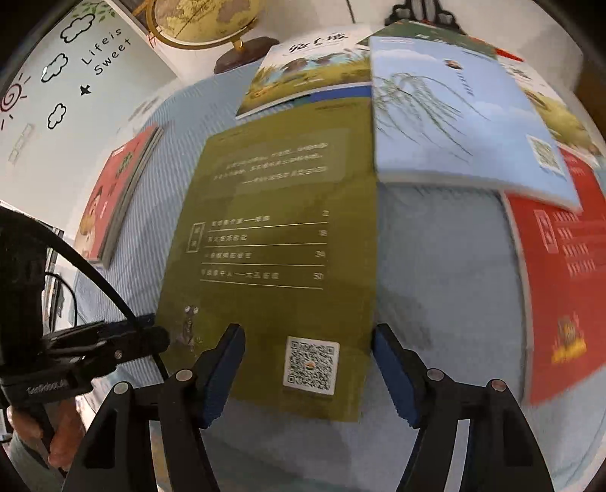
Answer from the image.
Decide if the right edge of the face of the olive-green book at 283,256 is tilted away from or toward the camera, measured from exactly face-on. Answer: toward the camera
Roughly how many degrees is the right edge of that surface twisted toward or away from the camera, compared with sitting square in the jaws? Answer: 20 deg toward the camera
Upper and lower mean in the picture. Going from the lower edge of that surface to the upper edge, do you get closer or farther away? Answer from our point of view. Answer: farther away
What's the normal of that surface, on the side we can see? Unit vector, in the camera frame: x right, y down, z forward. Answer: x=-0.34, y=-0.29, z=-0.89
